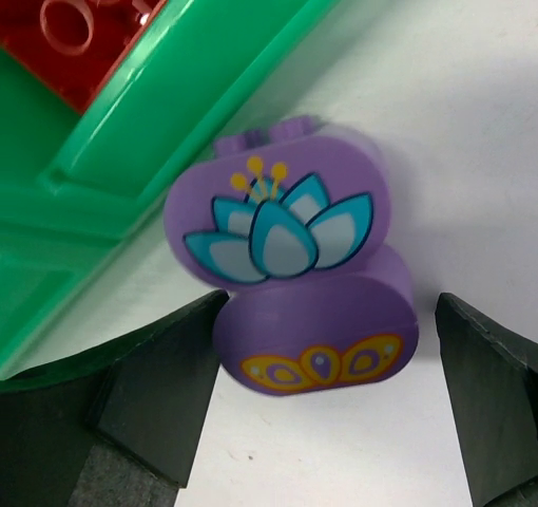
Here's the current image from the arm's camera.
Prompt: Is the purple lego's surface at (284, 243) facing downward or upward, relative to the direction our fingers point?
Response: Up.

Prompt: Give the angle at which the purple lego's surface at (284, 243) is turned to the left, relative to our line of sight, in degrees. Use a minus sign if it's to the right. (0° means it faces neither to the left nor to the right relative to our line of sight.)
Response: 12

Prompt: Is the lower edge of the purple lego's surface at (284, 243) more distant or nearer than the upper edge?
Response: More distant.

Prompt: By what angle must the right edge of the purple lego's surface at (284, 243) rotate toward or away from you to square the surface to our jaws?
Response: Turn it 3 deg away from me.

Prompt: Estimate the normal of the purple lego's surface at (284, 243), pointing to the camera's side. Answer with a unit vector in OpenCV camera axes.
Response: (-0.23, 0.34, -0.91)

